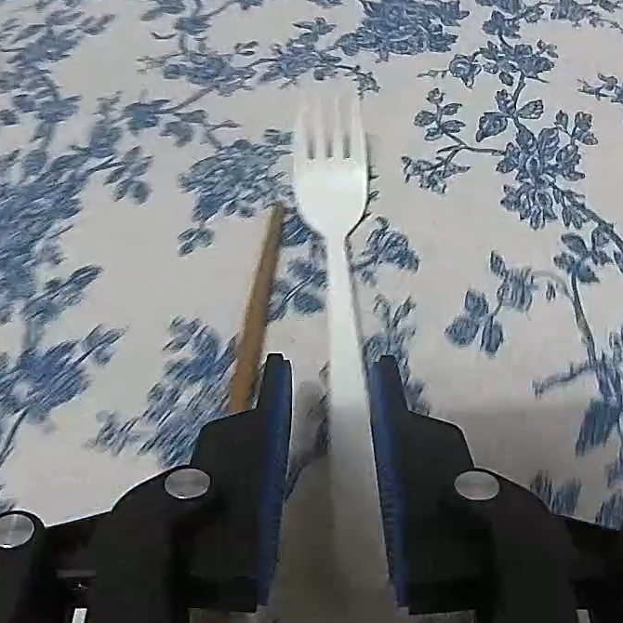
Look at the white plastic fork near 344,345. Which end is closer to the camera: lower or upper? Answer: lower
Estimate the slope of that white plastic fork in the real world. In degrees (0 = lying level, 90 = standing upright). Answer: 1 degree
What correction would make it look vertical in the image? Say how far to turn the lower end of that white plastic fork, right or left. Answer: turn it 4 degrees left
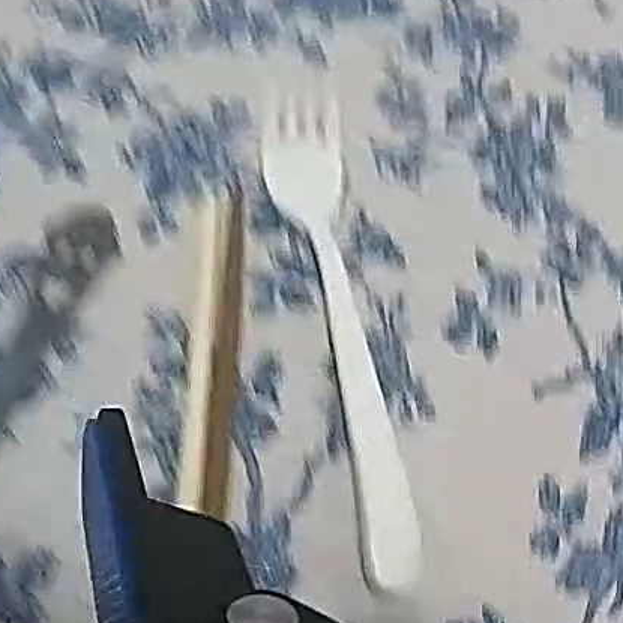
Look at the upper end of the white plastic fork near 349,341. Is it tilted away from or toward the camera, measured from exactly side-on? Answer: away
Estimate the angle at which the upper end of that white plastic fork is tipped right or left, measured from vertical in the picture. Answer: 13 degrees left
